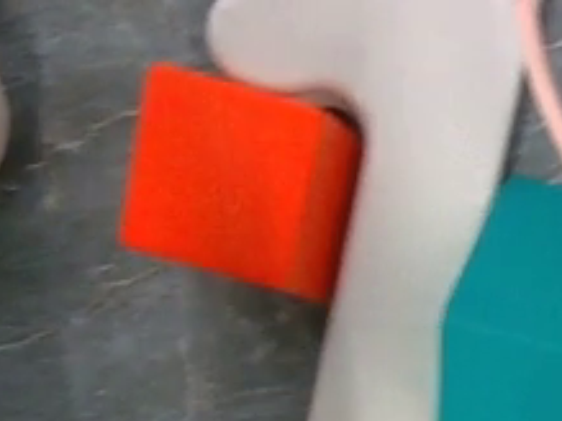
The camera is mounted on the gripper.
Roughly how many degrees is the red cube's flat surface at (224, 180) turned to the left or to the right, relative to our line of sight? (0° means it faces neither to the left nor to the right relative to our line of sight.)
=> 21° to the left
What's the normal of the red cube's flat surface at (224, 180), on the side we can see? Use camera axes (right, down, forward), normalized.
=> x=-0.32, y=-0.13, z=-0.94
